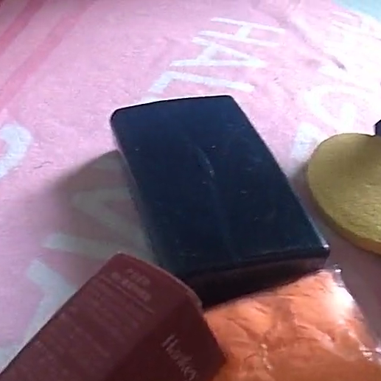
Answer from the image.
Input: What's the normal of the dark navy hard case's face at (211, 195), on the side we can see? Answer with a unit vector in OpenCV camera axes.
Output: [0.03, -0.72, -0.70]
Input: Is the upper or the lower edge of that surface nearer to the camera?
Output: lower
